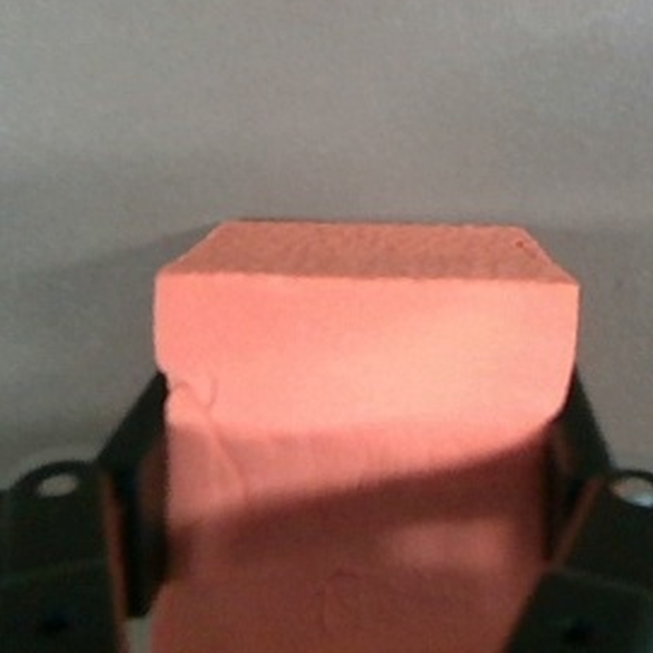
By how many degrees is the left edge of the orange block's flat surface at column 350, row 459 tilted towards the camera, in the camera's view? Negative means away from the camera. -3
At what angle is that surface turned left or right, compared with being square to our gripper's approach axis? 2° right
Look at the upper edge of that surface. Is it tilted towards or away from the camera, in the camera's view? towards
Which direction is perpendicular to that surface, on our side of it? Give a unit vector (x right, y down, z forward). [-0.08, 0.25, -0.97]
